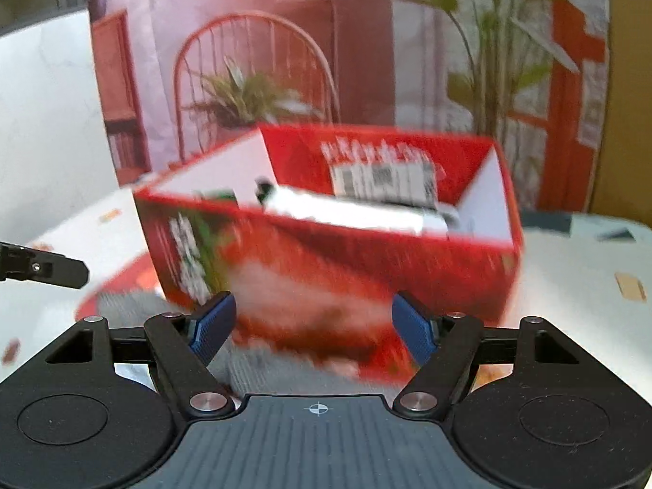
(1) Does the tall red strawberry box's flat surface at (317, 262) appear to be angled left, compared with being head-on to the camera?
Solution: yes
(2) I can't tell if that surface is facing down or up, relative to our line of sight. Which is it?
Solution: down
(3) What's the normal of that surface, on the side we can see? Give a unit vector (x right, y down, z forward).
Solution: (-0.38, 0.49, -0.78)
